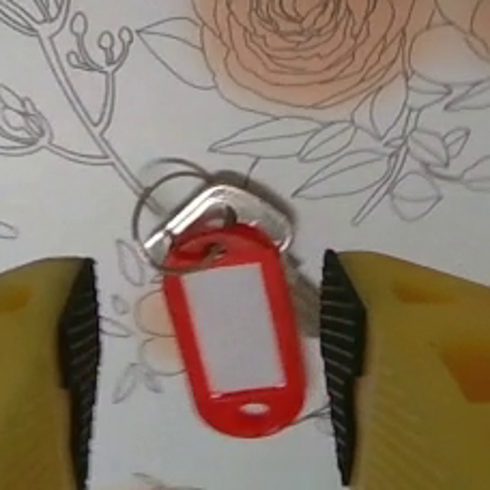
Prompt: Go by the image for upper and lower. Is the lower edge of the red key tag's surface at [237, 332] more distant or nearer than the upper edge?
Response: More distant

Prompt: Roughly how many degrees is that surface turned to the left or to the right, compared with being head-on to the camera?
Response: 3 degrees to the right

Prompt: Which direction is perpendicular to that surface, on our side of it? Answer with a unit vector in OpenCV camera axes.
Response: (0.05, 0.59, -0.80)

